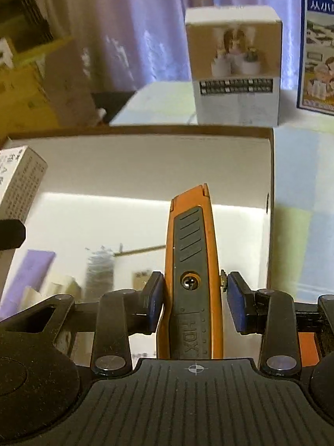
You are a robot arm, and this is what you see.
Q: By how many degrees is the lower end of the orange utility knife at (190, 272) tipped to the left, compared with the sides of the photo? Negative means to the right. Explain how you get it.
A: Ends: lower (190, 360); upper (190, 183)
Result: 0
